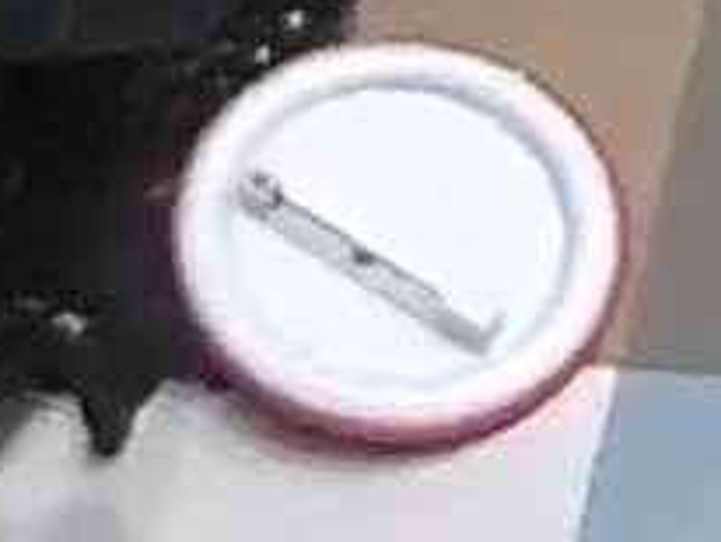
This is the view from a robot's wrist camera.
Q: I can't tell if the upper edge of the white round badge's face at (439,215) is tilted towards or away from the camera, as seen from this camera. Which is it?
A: Away.
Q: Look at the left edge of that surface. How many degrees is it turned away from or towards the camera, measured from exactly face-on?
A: Away by 4 degrees.
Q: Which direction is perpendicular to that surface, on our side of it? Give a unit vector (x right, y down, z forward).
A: (-0.09, -0.43, -0.90)
